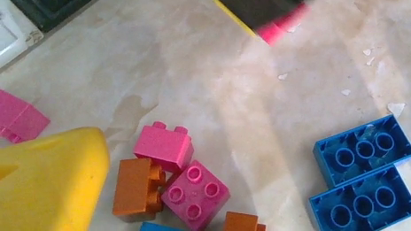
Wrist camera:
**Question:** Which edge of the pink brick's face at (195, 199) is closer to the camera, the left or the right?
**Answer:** Right.

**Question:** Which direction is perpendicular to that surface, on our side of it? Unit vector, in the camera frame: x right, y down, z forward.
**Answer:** (-0.13, -0.41, -0.90)

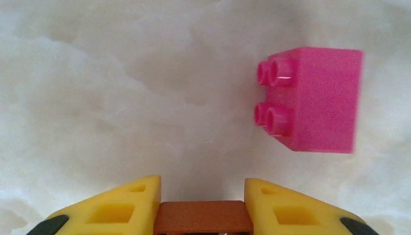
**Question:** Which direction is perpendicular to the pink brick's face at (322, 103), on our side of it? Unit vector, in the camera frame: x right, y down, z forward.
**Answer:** (0.03, 0.16, -0.99)

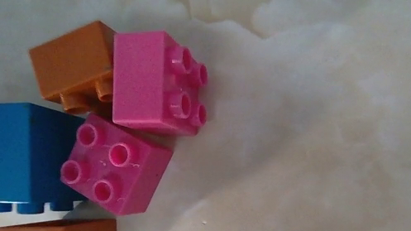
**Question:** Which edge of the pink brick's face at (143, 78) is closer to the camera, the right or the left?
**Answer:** Right.

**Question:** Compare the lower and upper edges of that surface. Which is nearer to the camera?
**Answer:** Lower.

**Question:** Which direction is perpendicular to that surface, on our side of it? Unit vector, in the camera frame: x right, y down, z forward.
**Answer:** (-0.34, -0.20, -0.92)

